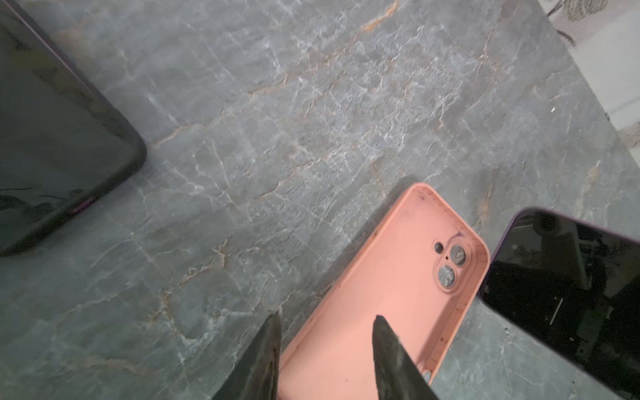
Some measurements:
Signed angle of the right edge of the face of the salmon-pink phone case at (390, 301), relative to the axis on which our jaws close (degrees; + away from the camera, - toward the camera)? 16
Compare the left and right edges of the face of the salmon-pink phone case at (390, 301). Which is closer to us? left
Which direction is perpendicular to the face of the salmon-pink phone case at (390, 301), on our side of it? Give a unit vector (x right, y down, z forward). x=0.26, y=-0.19, z=-0.95
